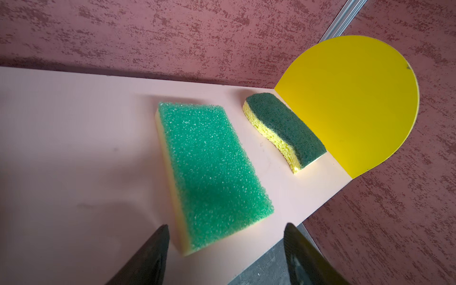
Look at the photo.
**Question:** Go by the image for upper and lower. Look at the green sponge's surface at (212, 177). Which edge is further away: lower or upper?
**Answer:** upper

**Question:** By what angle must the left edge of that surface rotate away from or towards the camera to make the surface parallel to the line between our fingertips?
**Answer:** turn it away from the camera by 22°

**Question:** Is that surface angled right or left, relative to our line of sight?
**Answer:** right

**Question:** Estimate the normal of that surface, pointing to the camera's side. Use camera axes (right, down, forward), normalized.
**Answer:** x=0.39, y=-0.61, z=-0.69

